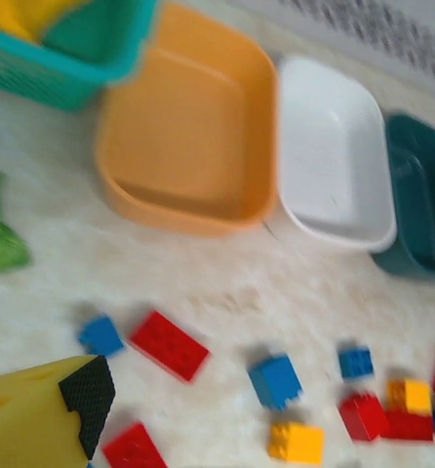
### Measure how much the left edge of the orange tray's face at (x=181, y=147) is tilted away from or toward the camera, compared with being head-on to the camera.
19 degrees toward.

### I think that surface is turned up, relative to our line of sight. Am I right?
Yes.

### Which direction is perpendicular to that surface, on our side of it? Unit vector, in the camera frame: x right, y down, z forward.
(0.34, -0.34, -0.88)

